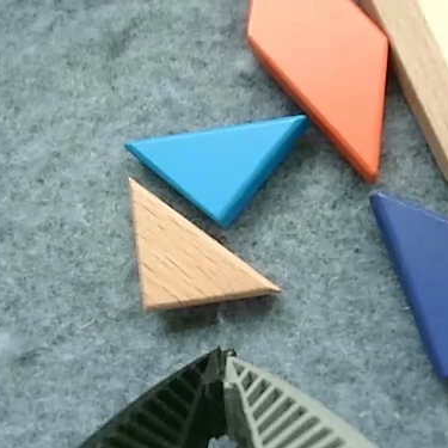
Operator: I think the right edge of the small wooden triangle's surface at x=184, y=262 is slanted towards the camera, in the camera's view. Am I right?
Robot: Yes.
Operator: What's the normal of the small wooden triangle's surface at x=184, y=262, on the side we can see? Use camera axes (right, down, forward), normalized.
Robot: (-0.20, -0.20, -0.96)
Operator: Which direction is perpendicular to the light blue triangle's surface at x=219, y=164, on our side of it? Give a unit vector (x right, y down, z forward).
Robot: (-0.22, -0.20, -0.95)
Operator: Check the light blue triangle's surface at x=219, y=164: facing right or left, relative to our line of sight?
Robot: Left.
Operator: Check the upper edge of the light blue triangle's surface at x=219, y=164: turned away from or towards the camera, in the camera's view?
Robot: Away.
